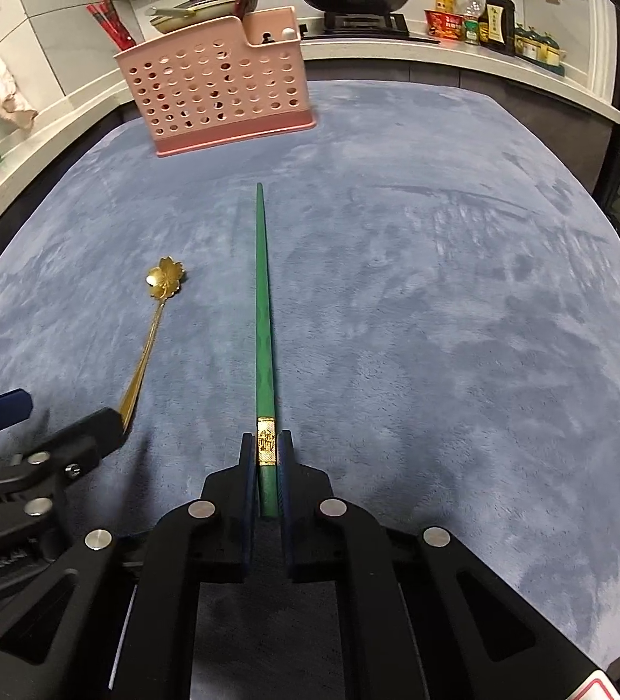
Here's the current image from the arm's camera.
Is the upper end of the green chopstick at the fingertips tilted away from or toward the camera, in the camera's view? Away from the camera
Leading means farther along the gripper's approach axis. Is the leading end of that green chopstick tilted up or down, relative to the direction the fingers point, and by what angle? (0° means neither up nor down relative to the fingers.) 40 deg up
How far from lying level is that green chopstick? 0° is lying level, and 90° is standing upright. 6 deg
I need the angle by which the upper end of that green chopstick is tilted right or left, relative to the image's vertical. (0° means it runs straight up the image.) 2 deg left
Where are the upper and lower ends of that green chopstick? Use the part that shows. (259, 183) and (269, 517)
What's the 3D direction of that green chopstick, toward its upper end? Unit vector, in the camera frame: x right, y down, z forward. x=-0.10, y=-0.80, z=0.59
